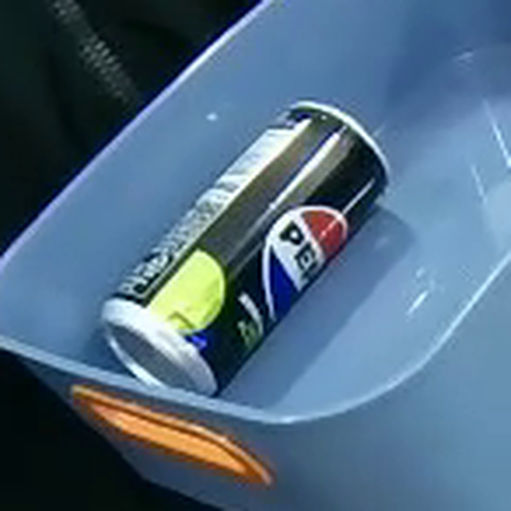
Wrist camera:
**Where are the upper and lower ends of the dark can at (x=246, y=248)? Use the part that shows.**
(x=360, y=127) and (x=137, y=374)

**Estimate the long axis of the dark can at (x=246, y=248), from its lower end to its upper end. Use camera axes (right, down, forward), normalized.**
(0.59, -0.68, 0.42)

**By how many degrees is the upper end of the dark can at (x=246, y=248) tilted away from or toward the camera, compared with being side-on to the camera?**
25 deg away

